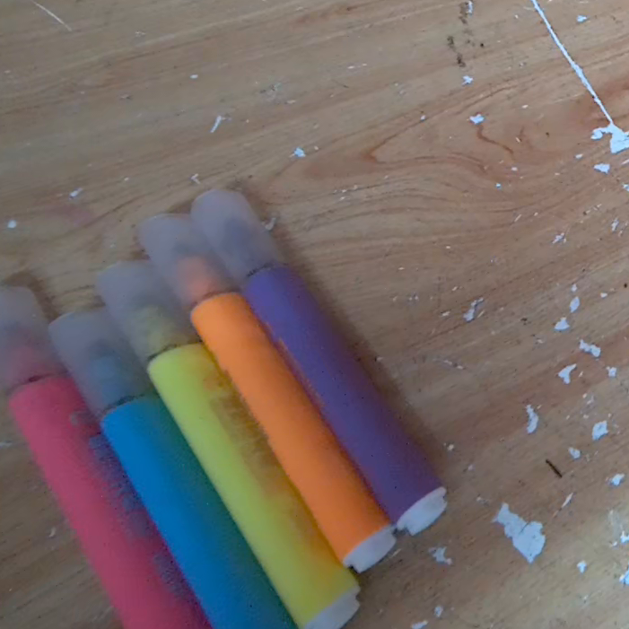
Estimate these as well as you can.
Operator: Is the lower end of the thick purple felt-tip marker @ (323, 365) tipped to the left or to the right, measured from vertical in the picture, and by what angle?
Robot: right by 34 deg
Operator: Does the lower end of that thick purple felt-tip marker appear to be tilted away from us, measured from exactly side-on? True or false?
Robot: false
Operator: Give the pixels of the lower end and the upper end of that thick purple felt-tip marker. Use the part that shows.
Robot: (431, 523) and (207, 192)
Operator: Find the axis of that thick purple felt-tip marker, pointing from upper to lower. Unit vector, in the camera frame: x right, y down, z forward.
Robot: x=0.47, y=0.76, z=-0.44
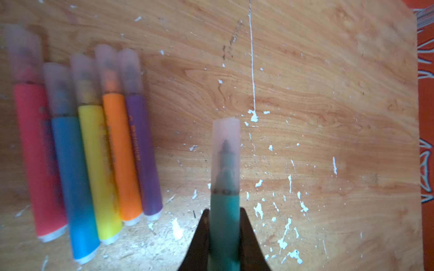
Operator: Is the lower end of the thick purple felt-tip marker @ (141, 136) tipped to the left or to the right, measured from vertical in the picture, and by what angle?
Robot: right by 10 deg
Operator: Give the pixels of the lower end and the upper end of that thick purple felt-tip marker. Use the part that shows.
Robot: (155, 219) and (126, 48)
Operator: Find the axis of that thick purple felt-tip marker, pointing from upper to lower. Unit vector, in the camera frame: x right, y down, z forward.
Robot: x=0.17, y=0.98, z=0.04
